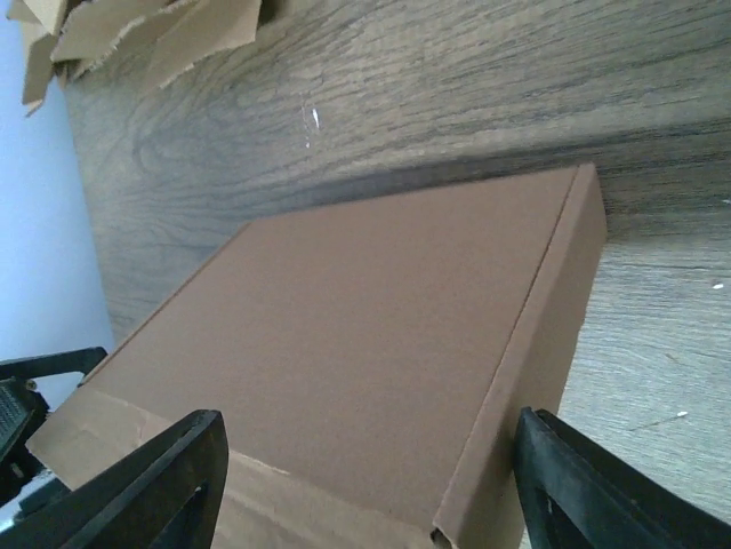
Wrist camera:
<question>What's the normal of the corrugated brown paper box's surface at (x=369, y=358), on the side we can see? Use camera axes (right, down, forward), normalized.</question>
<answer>[-0.43, -0.78, -0.46]</answer>
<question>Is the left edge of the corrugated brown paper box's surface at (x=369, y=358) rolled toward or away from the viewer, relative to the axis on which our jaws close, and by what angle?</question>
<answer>25° away from the viewer</answer>
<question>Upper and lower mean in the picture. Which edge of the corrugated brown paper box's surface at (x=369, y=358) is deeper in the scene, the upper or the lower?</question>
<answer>the upper edge</answer>
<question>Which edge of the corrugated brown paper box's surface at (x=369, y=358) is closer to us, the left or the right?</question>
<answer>the right edge</answer>
